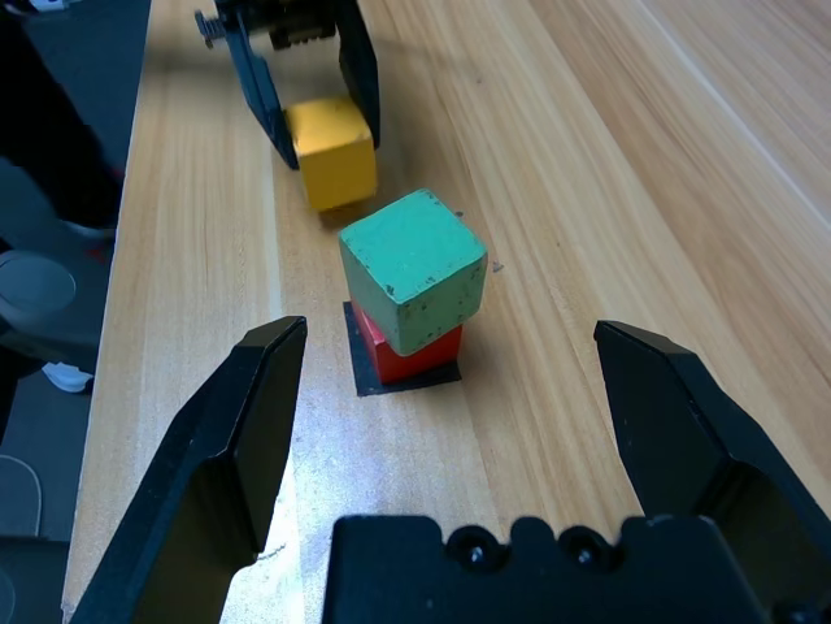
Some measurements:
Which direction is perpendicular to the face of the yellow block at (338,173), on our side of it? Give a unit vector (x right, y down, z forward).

(0.38, 0.72, -0.59)

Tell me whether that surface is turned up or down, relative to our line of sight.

down

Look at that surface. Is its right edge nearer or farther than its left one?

farther

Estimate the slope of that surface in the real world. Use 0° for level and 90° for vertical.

85°

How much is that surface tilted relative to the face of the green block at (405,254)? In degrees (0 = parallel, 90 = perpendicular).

86°

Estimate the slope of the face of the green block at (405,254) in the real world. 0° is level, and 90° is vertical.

2°

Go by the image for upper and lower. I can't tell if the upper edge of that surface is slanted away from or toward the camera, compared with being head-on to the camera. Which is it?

away

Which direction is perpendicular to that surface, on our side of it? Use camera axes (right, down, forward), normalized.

(-0.05, -0.55, -0.83)

